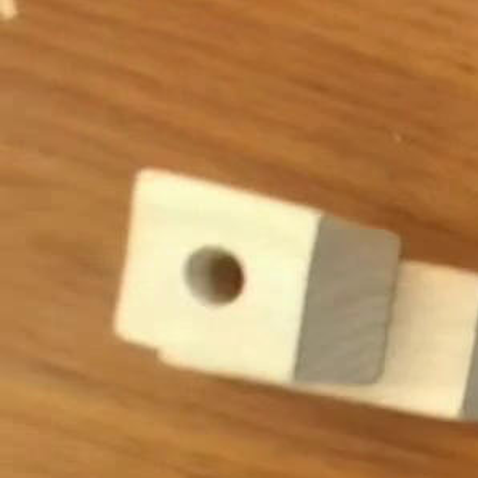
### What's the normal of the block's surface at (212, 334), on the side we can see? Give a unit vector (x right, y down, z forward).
x=-0.53, y=-0.06, z=-0.85

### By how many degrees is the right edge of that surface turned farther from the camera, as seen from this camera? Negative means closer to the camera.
-33

